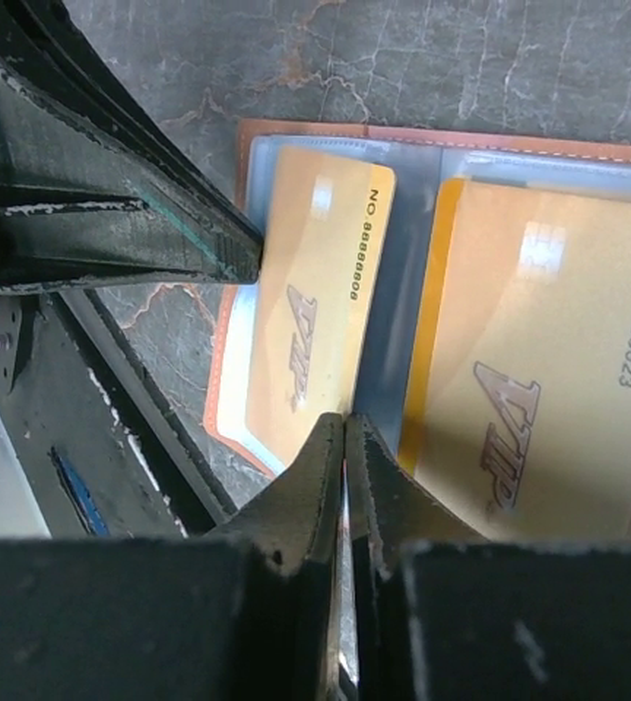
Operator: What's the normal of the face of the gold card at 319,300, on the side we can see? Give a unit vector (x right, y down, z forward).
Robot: [-0.80, 0.03, -0.60]
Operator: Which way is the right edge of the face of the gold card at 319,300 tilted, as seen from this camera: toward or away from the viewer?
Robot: Toward the viewer.
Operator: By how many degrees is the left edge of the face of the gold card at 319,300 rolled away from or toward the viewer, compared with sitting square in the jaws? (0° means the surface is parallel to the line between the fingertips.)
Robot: Away from the viewer by 49 degrees.
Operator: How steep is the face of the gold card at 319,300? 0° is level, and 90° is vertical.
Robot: 4 degrees.
